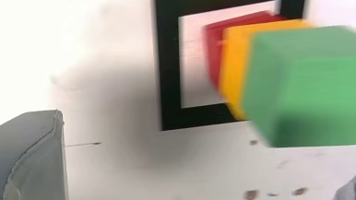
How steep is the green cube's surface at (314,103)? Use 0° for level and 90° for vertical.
5°

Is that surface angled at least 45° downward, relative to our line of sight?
no

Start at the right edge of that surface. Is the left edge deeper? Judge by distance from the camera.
no

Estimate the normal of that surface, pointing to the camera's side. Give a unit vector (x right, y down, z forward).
(0.11, 0.39, -0.91)

